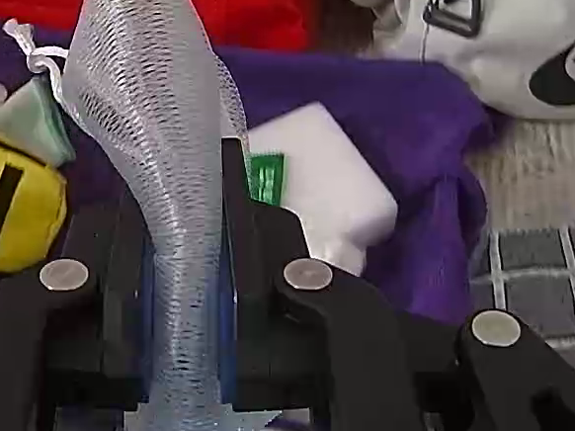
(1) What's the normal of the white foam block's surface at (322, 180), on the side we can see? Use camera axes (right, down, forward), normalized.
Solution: [-0.05, -0.53, -0.85]
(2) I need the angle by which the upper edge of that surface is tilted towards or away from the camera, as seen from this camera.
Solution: 35 degrees away
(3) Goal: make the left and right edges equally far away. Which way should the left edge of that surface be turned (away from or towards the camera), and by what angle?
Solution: turn it 1 degree towards the camera
